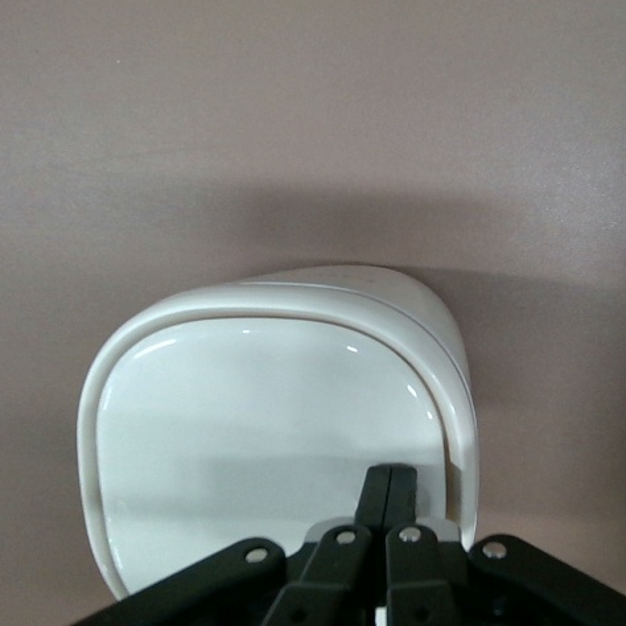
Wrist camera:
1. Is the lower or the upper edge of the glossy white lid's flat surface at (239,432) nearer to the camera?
The upper edge.
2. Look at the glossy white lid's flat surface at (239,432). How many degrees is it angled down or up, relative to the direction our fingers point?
Down by 5°.
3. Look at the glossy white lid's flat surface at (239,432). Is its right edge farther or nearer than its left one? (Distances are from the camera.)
Nearer.
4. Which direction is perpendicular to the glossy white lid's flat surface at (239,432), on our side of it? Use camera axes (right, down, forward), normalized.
[-0.26, 0.22, -0.94]
